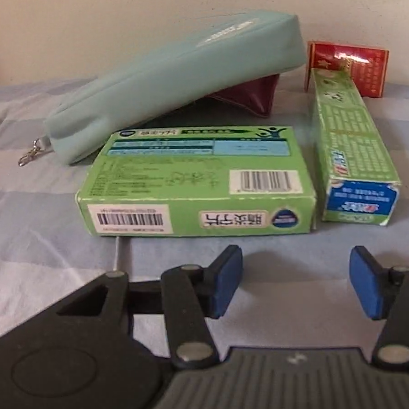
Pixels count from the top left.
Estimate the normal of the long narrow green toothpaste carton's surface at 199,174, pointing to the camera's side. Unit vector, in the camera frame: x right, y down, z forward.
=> [-0.08, -0.76, -0.65]
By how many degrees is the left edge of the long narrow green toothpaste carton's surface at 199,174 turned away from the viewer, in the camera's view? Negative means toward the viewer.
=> 7
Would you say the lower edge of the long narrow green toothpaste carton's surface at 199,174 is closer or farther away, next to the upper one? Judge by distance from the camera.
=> closer
